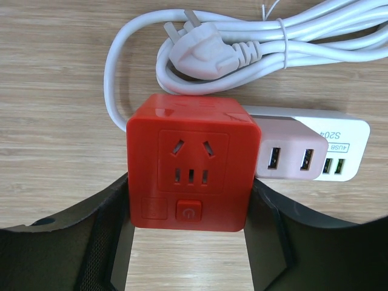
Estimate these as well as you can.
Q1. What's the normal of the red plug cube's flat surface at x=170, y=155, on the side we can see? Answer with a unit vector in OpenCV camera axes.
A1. x=0.01, y=0.35, z=-0.94

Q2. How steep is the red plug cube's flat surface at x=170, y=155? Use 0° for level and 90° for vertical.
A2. 1°

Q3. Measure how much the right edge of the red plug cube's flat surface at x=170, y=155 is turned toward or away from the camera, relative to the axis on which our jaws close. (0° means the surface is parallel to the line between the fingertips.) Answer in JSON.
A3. {"direction": "none", "degrees": 0}

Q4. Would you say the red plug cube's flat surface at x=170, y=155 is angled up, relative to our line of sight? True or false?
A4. false

